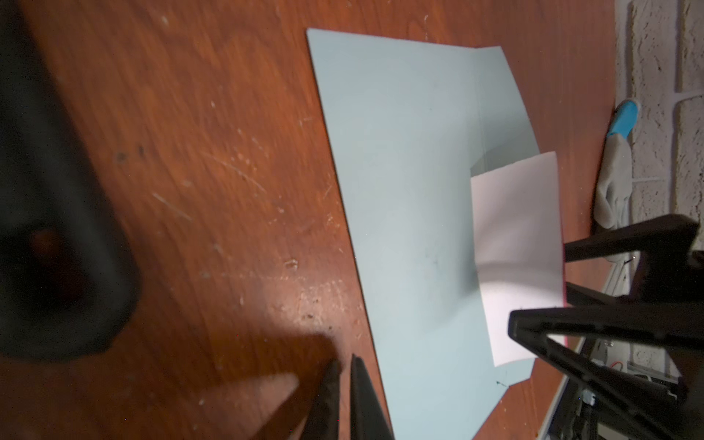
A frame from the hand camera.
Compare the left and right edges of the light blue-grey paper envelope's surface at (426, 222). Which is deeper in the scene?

right

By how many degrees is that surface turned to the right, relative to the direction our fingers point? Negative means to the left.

35

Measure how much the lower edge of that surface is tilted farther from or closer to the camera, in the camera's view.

1 degree farther

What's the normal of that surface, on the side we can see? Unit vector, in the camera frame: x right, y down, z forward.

x=0.57, y=0.00, z=-0.82

